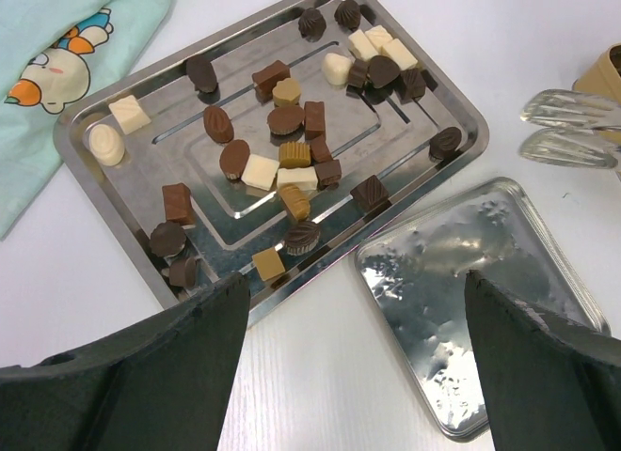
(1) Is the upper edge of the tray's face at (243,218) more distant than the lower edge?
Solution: yes
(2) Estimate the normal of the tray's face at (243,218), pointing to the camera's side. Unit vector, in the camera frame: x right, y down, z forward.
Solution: (0.02, -0.30, -0.95)
